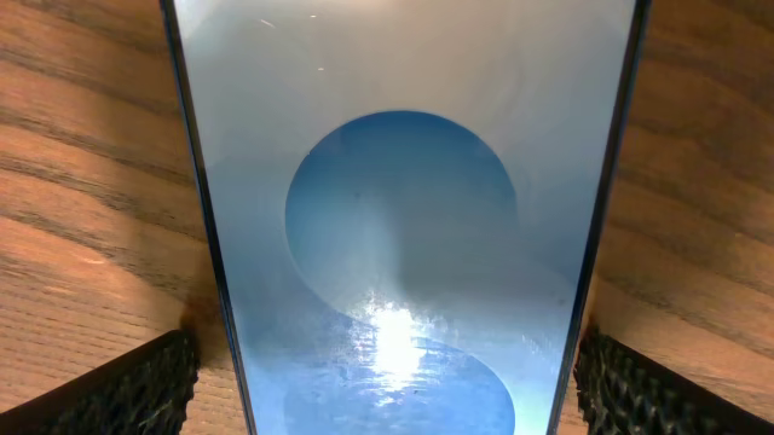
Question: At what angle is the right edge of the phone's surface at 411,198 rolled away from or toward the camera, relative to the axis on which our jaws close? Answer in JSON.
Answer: {"direction": "none", "degrees": 0}

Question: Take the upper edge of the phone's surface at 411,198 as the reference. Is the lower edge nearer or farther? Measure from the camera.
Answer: farther

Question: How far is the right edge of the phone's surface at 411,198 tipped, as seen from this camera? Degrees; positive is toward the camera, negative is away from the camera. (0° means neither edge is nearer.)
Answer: -3

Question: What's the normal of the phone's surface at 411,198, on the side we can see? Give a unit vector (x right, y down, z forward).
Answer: x=-0.01, y=0.36, z=-0.93

